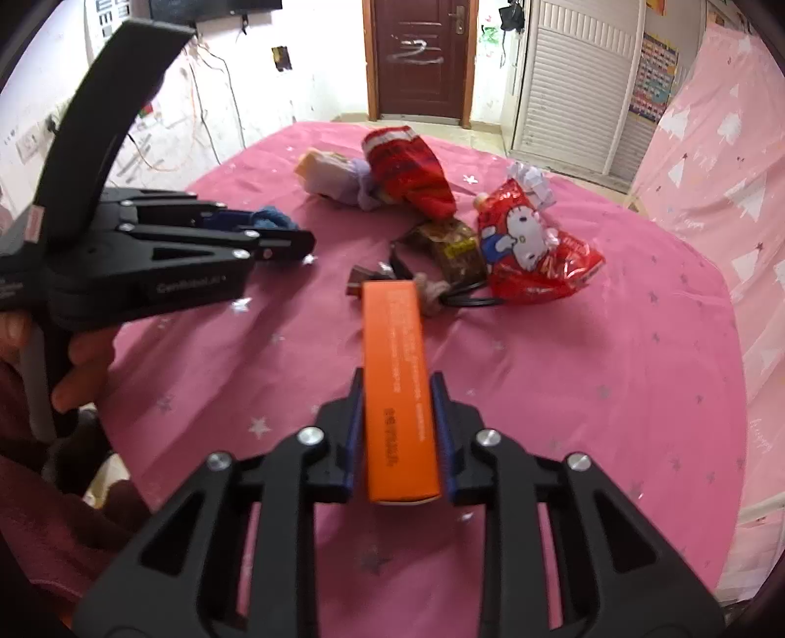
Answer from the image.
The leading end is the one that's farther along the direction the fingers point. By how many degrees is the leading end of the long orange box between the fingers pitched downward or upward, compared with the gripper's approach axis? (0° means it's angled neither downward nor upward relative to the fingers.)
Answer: 40 deg up.
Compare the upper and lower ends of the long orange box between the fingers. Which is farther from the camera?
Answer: Upper.
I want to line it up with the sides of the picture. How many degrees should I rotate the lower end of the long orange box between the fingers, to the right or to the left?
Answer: Turn it 5 deg left.
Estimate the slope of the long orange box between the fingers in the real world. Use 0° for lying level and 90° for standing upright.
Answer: 2 deg.
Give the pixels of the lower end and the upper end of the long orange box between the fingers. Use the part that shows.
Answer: (408, 504) and (389, 279)
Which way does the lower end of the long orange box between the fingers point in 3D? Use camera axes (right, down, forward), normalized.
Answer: x=0.07, y=0.83, z=-0.55
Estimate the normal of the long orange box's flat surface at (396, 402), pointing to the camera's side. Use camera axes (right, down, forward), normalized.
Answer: x=-0.02, y=-0.55, z=-0.83
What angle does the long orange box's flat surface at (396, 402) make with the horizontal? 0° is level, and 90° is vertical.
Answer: 2 deg.
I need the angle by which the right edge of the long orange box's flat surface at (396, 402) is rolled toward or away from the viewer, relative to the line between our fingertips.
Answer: 1 deg toward.
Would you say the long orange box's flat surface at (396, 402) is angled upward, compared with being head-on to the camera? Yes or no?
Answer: Yes.
